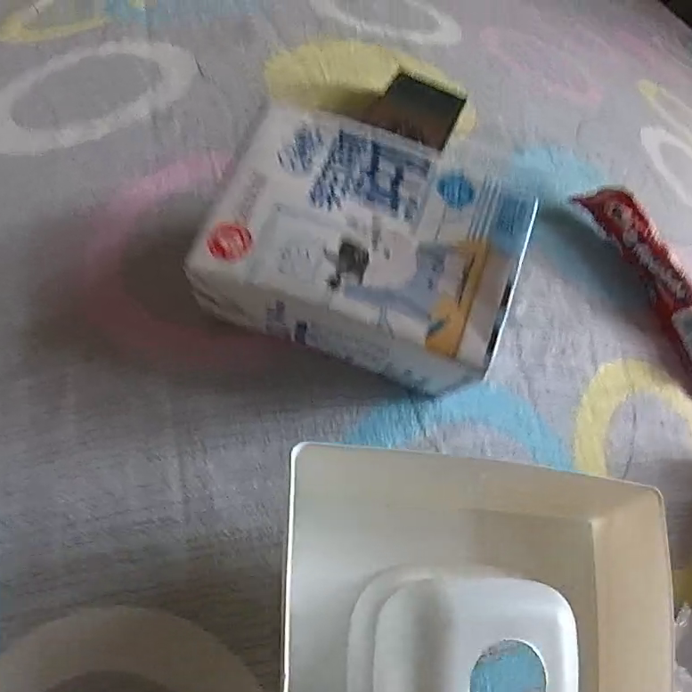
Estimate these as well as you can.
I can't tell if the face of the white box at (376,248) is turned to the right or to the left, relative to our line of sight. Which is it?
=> right
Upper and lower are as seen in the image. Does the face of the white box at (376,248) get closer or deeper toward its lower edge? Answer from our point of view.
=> closer
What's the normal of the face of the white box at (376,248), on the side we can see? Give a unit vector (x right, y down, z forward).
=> x=0.15, y=-0.27, z=-0.95
